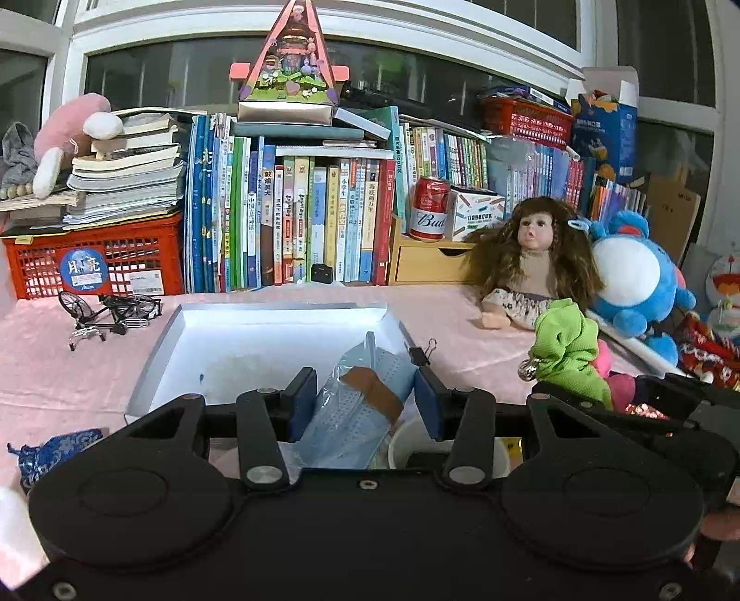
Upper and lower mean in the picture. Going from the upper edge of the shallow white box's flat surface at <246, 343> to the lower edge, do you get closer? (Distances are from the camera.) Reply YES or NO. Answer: YES
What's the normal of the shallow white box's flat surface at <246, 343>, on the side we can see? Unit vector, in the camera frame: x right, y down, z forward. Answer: x=0.10, y=-0.89, z=-0.45
